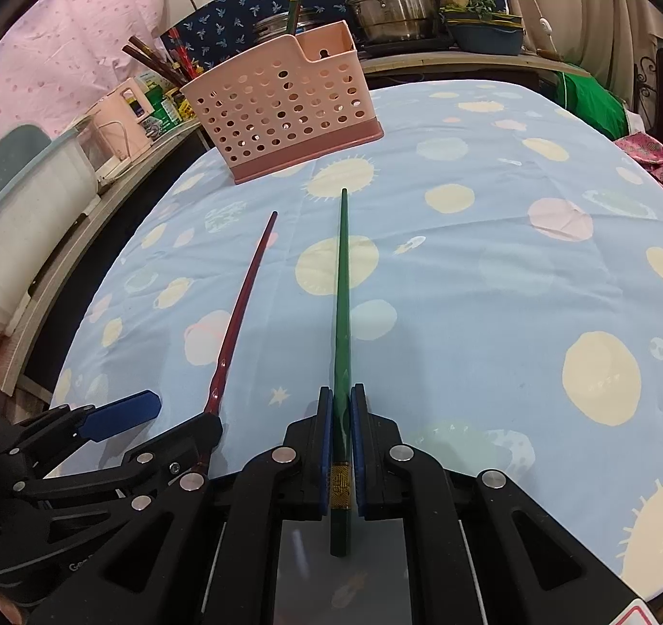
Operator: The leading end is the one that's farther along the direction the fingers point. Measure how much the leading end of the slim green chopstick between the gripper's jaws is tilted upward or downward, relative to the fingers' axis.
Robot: Up by 35°
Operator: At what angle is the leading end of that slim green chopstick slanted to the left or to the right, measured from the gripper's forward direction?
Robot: 0°
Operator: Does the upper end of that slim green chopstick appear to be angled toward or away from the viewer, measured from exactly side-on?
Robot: Away
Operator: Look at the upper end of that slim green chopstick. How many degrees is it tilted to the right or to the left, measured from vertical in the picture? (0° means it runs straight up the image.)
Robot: 0°
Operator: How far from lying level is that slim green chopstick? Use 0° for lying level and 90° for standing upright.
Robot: 5°
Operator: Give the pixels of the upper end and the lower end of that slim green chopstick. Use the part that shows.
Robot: (344, 188) and (340, 556)
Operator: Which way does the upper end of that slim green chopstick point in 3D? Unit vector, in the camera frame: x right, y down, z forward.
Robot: x=0.03, y=-0.75, z=0.67
